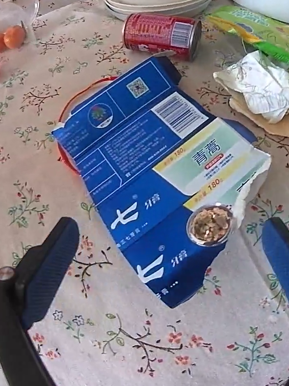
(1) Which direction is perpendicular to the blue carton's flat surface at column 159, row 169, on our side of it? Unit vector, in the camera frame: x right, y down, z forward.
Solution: (-0.26, -0.38, -0.89)
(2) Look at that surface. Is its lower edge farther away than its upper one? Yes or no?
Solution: no
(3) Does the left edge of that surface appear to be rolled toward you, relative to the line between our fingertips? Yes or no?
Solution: no
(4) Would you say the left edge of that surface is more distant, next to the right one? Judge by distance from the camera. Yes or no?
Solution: yes
